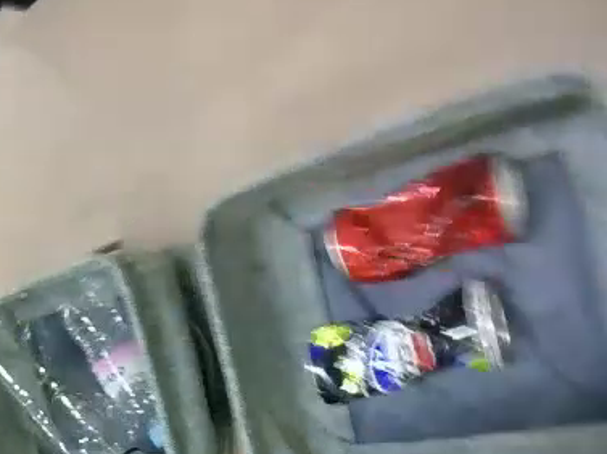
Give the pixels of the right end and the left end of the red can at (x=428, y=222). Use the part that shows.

(x=524, y=186) and (x=330, y=260)

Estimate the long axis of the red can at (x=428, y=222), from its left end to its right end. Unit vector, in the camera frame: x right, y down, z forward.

(0.88, -0.39, -0.28)

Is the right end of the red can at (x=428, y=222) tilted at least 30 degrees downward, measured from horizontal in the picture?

No.

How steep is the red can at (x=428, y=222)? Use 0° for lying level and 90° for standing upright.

9 degrees.

